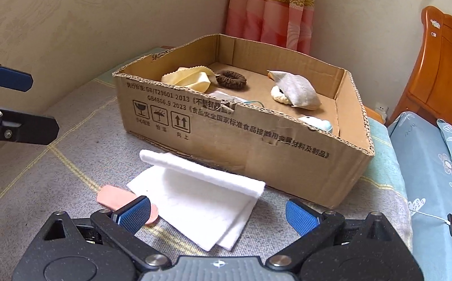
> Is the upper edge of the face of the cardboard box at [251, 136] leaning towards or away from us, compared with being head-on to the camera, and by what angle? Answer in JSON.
{"direction": "towards", "degrees": 35}
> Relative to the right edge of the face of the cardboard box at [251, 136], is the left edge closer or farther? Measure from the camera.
farther
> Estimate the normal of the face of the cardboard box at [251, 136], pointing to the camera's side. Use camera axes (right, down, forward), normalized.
x=-0.39, y=0.57, z=-0.73
